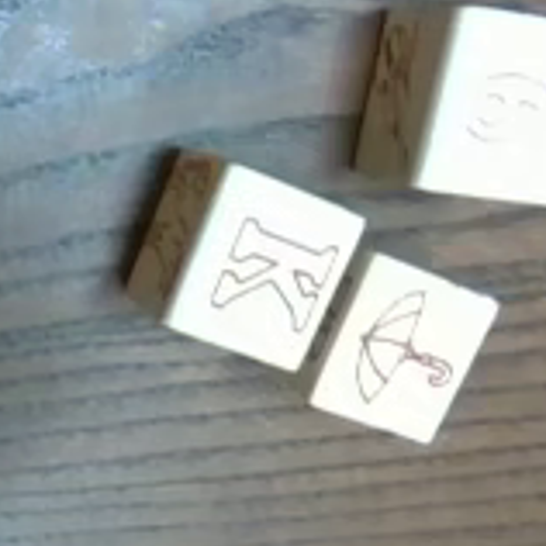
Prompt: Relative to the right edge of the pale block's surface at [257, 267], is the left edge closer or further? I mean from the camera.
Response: closer

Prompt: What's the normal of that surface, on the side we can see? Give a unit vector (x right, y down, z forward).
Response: (0.37, 0.18, -0.91)

